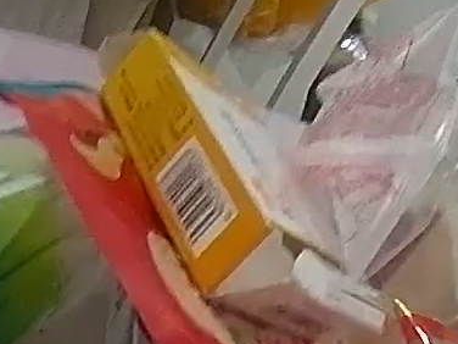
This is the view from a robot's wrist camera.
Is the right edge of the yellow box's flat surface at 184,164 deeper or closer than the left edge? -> closer
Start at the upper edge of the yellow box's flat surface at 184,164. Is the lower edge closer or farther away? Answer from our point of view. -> closer
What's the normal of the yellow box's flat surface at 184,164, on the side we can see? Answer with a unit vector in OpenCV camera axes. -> (-0.56, -0.40, -0.73)
